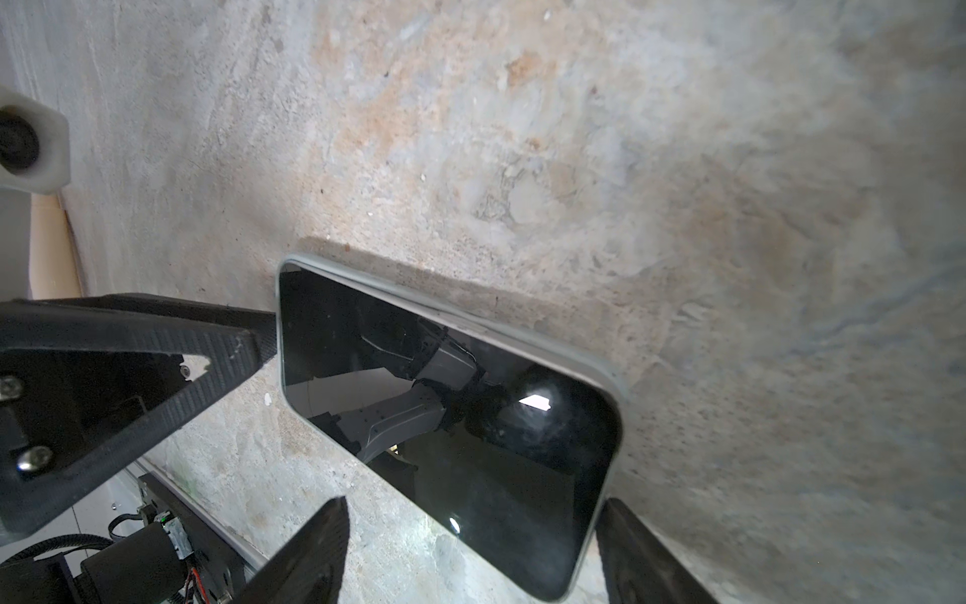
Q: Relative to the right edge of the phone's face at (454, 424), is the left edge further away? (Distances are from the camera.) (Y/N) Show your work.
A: Normal (right, down, forward): (-0.48, 0.11, -0.87)
Result: Y
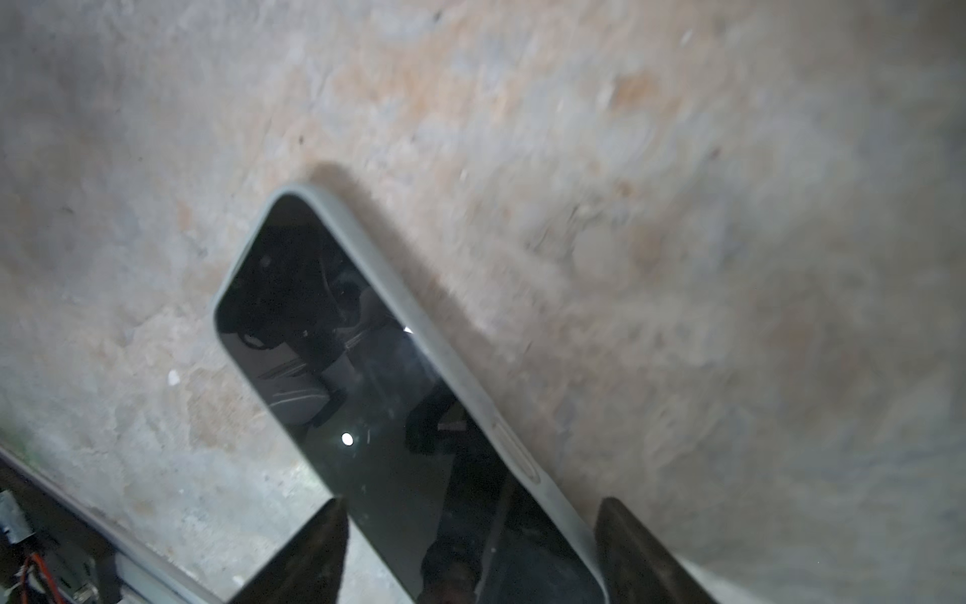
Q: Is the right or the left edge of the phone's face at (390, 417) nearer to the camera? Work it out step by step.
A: Normal (right, down, forward): (-0.29, 0.23, -0.93)
Result: Right
